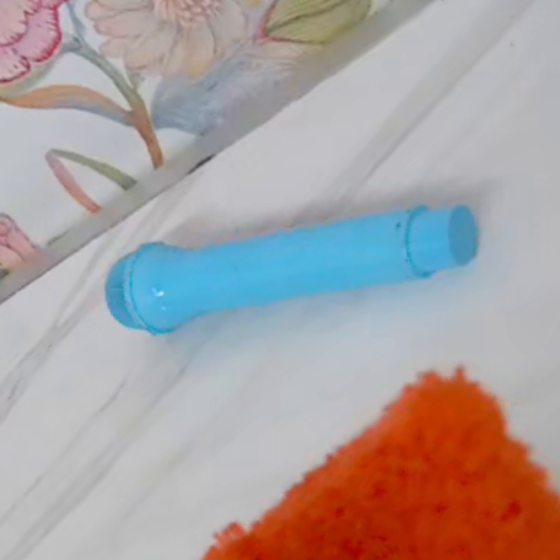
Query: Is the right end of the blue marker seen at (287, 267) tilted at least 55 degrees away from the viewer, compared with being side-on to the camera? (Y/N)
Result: N
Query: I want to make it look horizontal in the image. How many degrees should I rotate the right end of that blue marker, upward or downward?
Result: Turn it down by 10 degrees
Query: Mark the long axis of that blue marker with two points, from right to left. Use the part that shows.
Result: (477, 233) and (106, 299)
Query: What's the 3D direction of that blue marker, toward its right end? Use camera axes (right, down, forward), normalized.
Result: x=0.79, y=-0.11, z=-0.60
